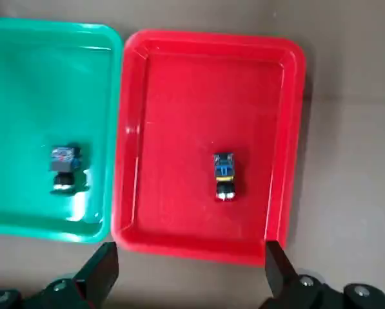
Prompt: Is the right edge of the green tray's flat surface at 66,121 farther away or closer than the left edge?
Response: closer

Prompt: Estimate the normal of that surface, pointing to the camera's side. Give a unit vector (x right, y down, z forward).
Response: x=-0.13, y=0.05, z=-0.99

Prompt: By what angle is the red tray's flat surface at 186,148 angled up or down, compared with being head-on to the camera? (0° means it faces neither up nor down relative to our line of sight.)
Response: 1° down

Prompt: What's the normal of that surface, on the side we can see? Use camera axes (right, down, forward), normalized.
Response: x=-0.12, y=0.05, z=-0.99

